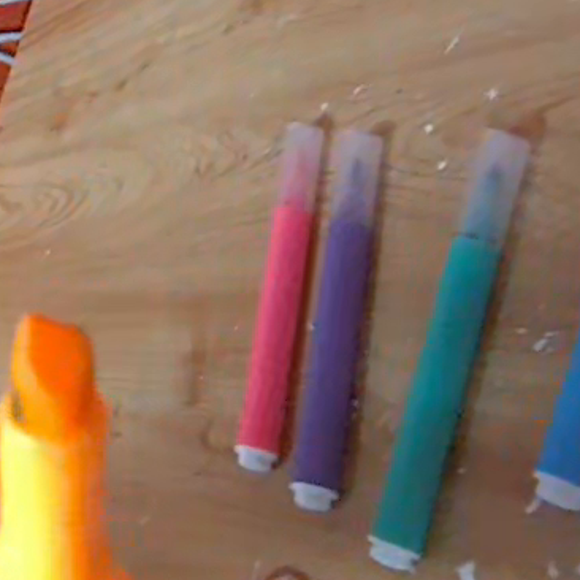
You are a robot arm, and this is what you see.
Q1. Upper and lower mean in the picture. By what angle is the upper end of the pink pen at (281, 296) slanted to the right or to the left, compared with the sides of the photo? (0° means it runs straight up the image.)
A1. 8° right

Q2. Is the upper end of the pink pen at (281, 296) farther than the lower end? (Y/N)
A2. Y

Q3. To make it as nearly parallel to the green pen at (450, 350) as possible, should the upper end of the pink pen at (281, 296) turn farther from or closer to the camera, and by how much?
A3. turn it 10° closer to the camera

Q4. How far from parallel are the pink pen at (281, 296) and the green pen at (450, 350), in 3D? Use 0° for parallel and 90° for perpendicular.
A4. 13°

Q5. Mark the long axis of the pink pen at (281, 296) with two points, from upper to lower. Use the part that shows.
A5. (306, 123) and (256, 472)

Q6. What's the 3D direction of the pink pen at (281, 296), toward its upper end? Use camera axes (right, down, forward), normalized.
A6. x=0.14, y=-0.92, z=0.37

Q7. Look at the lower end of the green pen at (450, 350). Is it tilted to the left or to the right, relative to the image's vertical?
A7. left

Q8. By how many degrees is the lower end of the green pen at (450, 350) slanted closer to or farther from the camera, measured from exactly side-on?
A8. 11° closer

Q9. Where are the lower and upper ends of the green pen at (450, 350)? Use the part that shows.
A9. (392, 569) and (507, 133)

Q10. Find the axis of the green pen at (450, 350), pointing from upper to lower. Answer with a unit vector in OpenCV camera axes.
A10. x=-0.29, y=0.93, z=-0.20

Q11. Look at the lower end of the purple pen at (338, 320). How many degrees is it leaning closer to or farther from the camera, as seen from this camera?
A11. 20° closer

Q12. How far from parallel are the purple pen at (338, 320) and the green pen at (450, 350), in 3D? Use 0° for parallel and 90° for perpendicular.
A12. 12°

